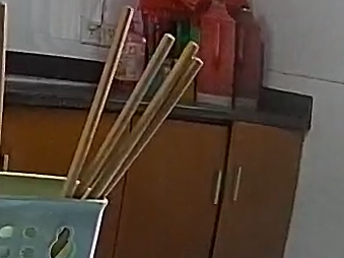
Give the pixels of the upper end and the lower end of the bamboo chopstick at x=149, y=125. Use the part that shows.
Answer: x=198, y=49 and x=95, y=200
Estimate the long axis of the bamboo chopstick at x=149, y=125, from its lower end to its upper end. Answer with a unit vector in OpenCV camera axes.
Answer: x=0.59, y=-0.78, z=-0.21
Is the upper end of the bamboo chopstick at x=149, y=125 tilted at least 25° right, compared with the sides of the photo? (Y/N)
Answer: Y
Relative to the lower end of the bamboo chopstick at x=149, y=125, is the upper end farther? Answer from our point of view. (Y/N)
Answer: N
